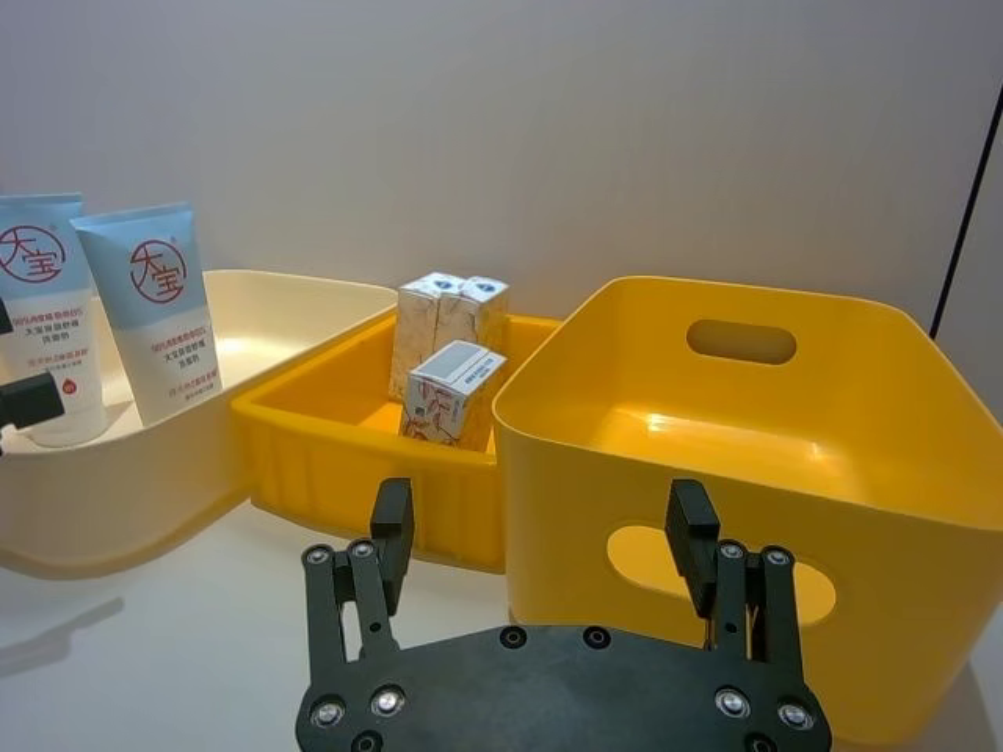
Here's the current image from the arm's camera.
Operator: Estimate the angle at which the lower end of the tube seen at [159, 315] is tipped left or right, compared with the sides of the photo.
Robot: 12° right
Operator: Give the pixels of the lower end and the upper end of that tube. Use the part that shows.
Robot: [182, 417] and [136, 206]
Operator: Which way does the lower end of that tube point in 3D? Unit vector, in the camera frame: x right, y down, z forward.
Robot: [0.08, 0.97, 0.25]
